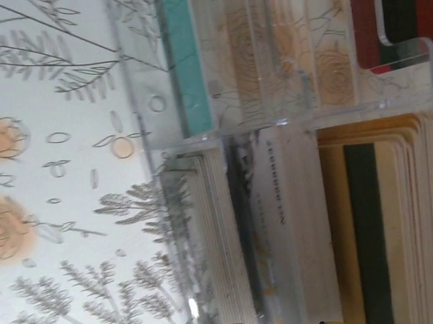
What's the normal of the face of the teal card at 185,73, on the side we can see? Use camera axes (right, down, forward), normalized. (0.08, 0.02, -1.00)
